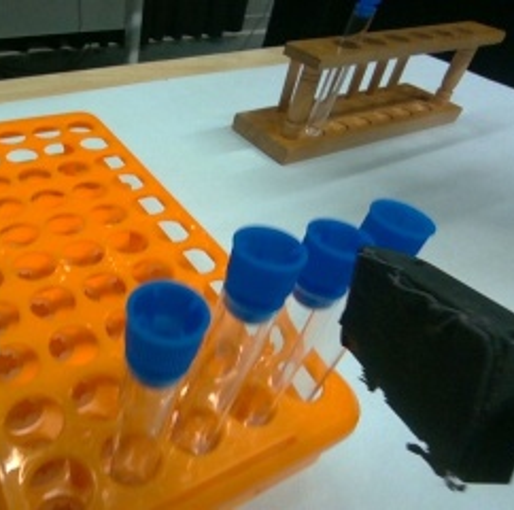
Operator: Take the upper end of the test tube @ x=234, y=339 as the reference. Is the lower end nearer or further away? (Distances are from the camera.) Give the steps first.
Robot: Ends: lower x=188, y=452; upper x=278, y=230
Axis, upper to lower (right, down, forward): x=-0.27, y=0.75, z=0.61
Result: further away
